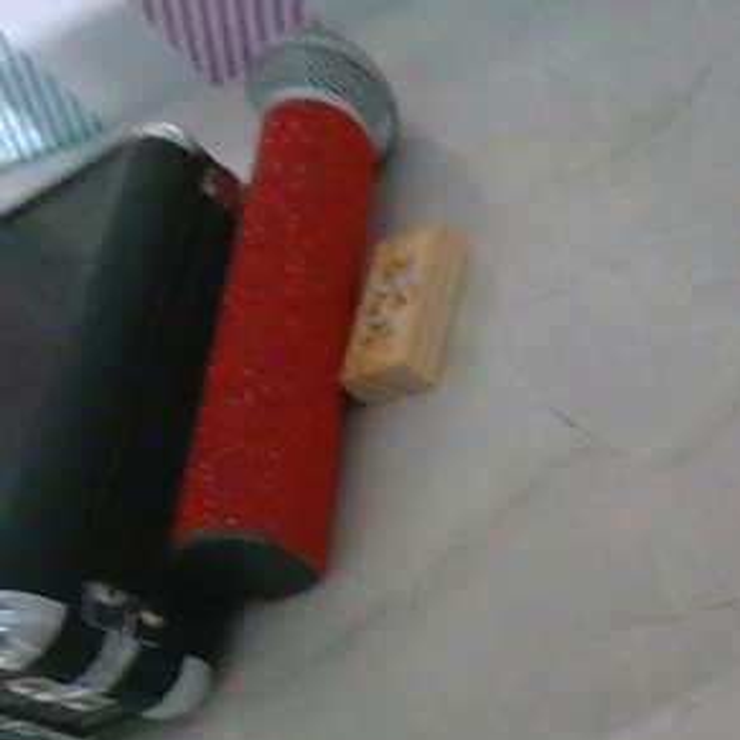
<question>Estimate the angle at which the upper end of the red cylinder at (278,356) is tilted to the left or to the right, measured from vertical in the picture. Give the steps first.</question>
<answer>Ends: upper (323,101); lower (236,598)
Result: right by 10 degrees</answer>
